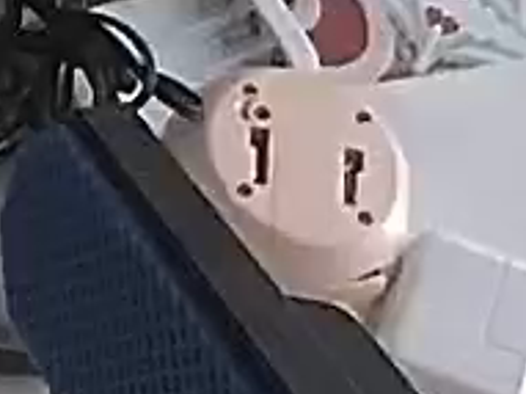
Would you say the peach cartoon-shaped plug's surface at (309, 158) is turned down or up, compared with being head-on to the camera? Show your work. Normal (right, down, forward): x=0.37, y=-0.60, z=-0.71
Result: Up.
